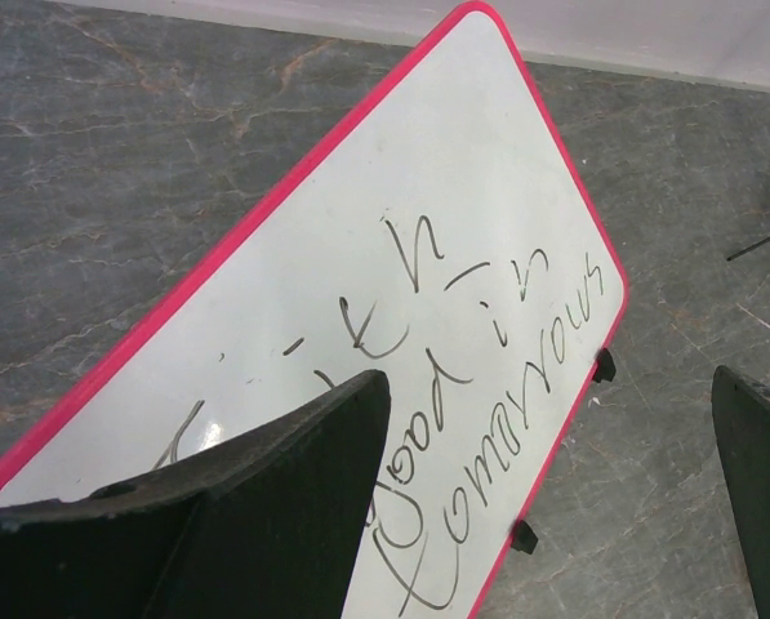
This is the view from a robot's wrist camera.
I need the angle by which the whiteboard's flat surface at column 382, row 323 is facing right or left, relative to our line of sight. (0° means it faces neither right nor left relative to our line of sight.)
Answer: 36 deg right
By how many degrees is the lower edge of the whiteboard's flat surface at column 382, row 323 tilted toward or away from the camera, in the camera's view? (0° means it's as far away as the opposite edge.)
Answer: 8 deg away
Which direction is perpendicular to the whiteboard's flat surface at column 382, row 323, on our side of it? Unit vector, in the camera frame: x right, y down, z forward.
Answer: (0.59, 0.09, -0.80)
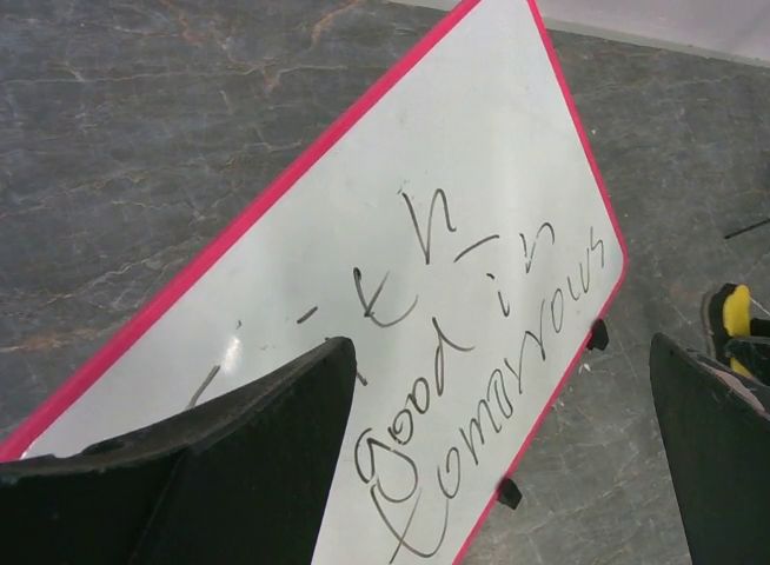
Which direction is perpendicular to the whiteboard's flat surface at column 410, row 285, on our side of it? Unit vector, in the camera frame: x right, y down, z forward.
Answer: (0.58, 0.19, -0.79)
